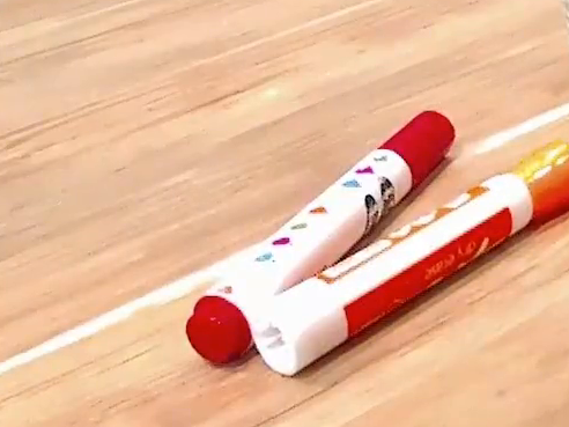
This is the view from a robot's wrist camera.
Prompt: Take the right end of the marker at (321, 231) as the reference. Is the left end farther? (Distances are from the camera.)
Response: No.

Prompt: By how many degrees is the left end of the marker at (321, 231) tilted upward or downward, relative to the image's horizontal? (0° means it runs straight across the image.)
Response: Downward by 40 degrees.

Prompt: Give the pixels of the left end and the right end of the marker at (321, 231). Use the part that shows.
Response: (188, 342) and (451, 122)

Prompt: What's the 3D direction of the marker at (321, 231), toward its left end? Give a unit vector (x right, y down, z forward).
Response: (-0.54, 0.41, -0.74)

